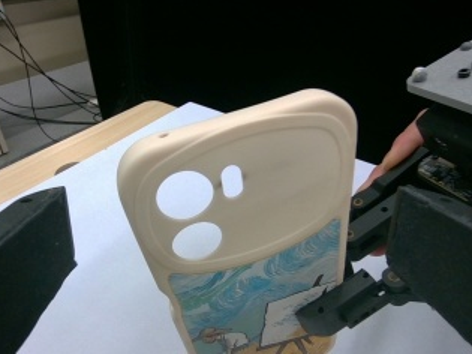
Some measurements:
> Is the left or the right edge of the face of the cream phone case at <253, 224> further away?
The right edge.
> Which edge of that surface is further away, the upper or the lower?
The lower edge.
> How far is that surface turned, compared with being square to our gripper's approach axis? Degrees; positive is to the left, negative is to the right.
-16
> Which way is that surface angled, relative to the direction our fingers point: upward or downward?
Downward.
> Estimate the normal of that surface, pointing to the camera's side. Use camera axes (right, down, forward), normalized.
(0.35, 0.51, -0.79)
